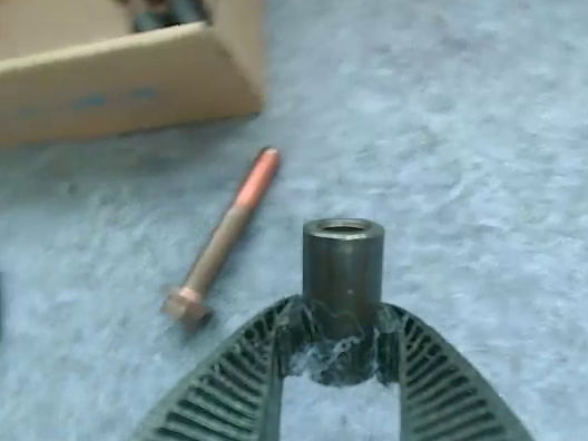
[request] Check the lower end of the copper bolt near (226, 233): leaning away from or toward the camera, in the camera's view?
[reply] Toward.
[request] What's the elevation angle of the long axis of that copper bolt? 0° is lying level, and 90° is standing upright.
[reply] 7 degrees.
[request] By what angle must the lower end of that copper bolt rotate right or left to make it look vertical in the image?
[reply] Turn it 30 degrees right.
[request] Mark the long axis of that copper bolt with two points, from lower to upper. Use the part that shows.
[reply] (173, 324) and (276, 149)
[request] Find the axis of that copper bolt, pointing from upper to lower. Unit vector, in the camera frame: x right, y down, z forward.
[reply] x=-0.45, y=0.85, z=-0.27
